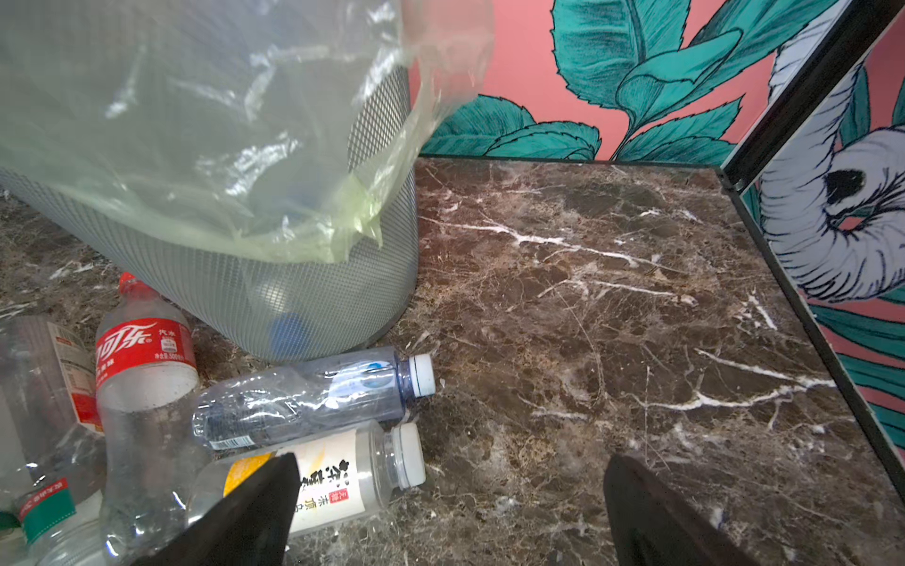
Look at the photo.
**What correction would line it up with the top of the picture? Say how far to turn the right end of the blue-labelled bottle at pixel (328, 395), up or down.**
turn it 12 degrees down

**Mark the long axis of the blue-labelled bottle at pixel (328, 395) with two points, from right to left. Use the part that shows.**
(433, 372) and (192, 424)

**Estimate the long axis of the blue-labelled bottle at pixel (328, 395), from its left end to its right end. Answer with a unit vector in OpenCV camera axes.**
x=0.98, y=-0.17, z=0.13

